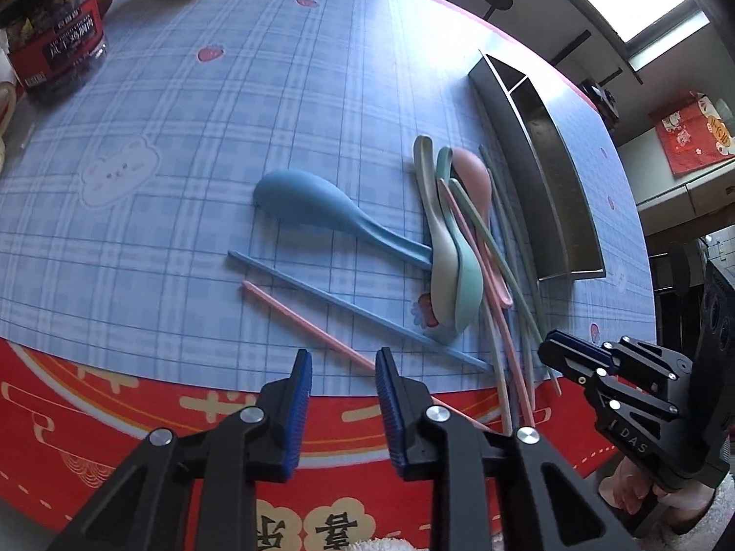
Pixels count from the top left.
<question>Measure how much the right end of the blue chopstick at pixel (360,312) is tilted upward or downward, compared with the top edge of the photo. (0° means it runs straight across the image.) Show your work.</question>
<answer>Ends: right (492,370); left (229,251)
Result: downward by 24 deg</answer>
